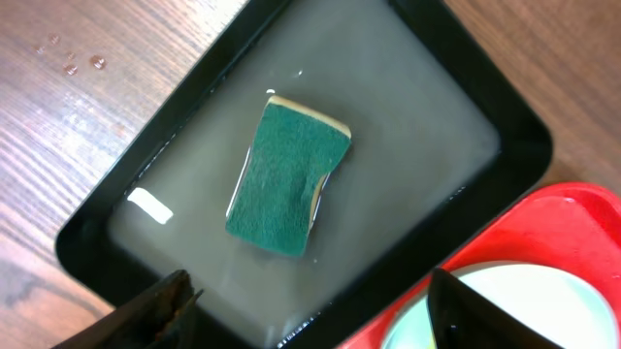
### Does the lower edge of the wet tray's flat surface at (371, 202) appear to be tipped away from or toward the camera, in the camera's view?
away

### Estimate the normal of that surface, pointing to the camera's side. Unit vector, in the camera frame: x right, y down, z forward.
x=0.00, y=0.26, z=-0.96

